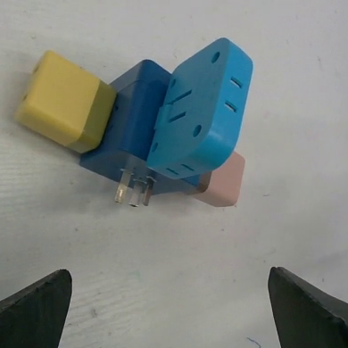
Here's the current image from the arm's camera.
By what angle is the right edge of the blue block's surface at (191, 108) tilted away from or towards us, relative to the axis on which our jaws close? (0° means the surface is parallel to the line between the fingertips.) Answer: towards us by 51 degrees
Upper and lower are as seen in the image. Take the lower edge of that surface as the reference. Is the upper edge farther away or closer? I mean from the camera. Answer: farther away
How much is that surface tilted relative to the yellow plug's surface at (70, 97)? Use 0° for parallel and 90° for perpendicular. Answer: 90 degrees
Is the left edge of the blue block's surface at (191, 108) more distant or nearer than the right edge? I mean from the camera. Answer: more distant
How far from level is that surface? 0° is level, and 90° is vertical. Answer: 88 degrees
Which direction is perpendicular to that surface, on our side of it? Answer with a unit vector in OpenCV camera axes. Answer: [-0.79, -0.36, -0.50]
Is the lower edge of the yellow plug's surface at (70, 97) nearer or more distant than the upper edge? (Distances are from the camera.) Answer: nearer
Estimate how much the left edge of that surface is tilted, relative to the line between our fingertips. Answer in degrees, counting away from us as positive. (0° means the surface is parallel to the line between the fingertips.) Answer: -36
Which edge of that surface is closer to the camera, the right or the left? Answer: the left edge
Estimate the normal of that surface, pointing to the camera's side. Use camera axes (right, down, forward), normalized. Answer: [0.57, -0.13, -0.81]
